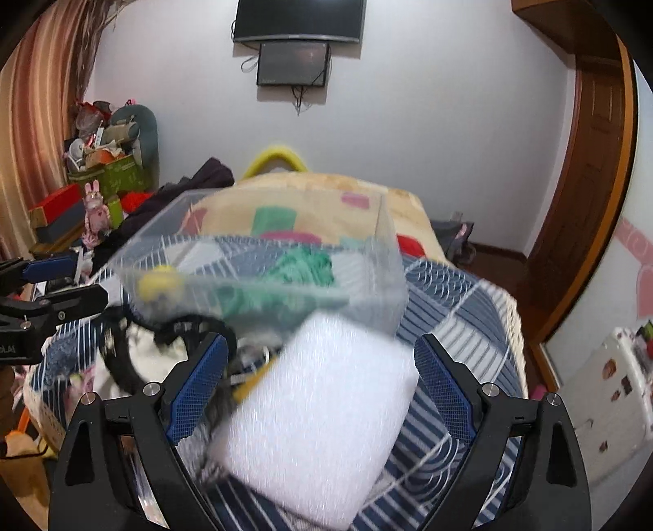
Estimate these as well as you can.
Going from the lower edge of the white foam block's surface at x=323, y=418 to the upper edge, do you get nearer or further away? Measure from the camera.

further away

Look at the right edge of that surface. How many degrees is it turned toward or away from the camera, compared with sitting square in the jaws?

0 degrees

